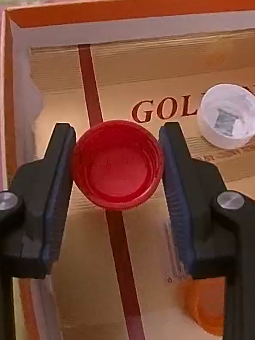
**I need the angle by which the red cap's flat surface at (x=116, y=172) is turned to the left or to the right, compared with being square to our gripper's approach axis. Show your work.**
Normal (right, down, forward): x=0.14, y=-0.11, z=-0.98
Fingers: x=-0.03, y=-0.59, z=0.81
Result: right by 8°

